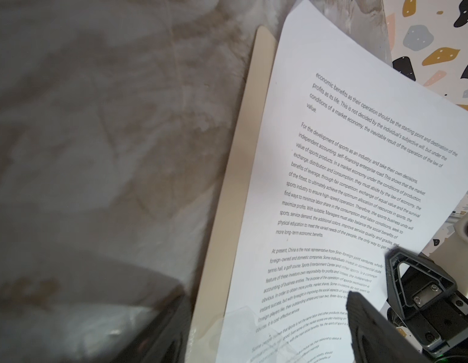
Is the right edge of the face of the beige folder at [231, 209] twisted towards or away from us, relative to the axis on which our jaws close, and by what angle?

Away from us by 46°.

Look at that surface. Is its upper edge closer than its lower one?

Yes.

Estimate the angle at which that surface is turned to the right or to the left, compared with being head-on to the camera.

To the right by 37°.

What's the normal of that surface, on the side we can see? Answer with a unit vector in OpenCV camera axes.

[0.60, 0.11, -0.79]

